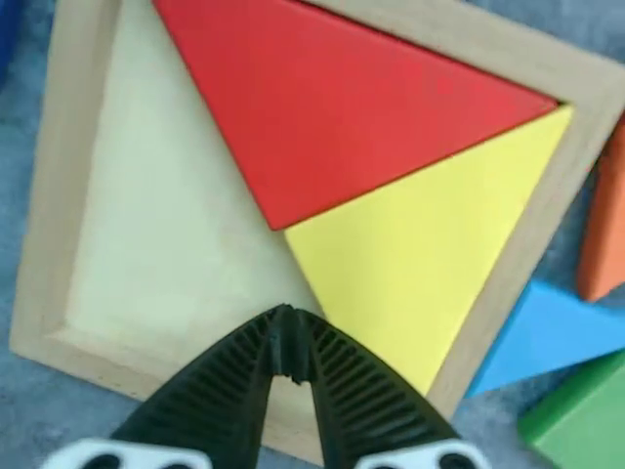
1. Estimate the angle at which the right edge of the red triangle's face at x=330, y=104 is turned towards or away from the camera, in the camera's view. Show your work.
Normal (right, down, forward): x=-0.11, y=0.27, z=-0.96
Result: Towards the camera by 4 degrees
